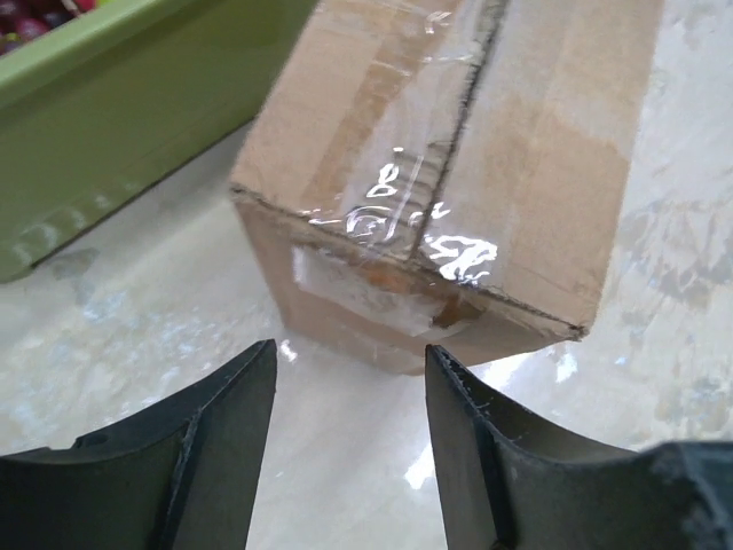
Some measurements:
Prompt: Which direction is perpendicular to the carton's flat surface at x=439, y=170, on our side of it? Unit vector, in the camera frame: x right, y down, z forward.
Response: [0.02, -0.27, -0.96]

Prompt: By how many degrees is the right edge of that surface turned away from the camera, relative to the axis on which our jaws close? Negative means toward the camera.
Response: 1

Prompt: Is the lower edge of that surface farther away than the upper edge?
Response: no

